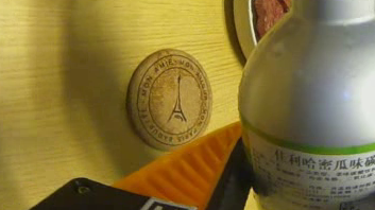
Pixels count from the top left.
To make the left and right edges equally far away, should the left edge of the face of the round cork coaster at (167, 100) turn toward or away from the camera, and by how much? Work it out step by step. Normal (right, down, forward): [0.67, 0.04, -0.74]
Result: Turn it away from the camera by 39 degrees
